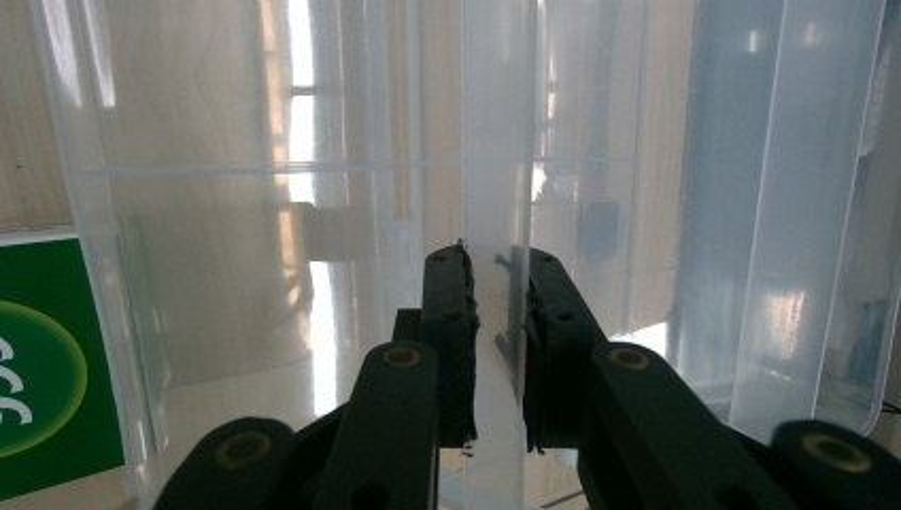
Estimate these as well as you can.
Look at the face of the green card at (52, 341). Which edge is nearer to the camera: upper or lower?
upper

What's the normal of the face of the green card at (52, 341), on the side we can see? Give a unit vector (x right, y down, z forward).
x=0.40, y=0.14, z=-0.90

